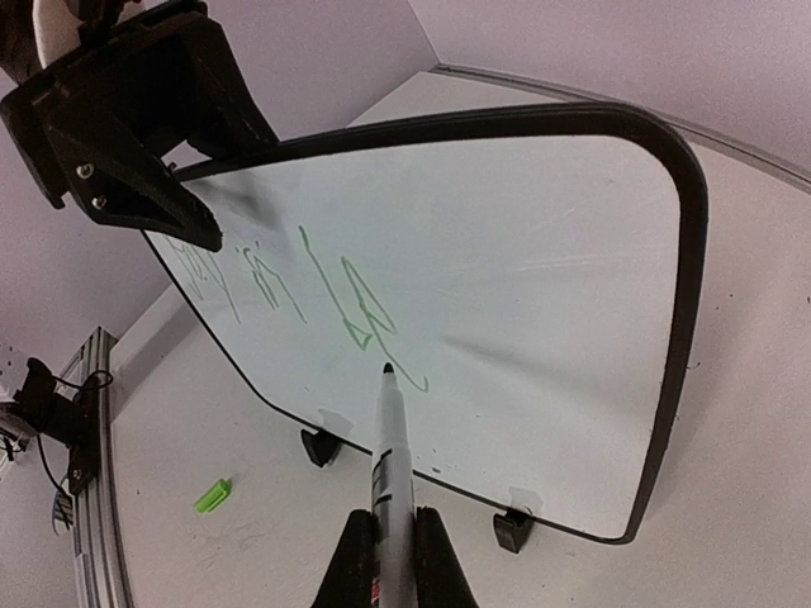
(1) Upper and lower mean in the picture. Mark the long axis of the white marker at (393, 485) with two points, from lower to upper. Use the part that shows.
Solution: (398, 607) and (389, 364)
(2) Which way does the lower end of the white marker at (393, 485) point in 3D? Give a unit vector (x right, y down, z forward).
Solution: (0.05, 0.47, -0.88)
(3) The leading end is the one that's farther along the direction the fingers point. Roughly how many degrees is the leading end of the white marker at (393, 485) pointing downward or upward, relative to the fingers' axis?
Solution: upward by 1 deg
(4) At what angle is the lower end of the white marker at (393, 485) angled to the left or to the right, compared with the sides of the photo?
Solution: to the right by 2 deg
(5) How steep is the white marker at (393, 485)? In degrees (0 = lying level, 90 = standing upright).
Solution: 20 deg
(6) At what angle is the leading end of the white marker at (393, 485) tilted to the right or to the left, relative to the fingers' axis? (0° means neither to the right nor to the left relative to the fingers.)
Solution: to the left by 2 deg
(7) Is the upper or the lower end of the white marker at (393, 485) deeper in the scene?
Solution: the upper end
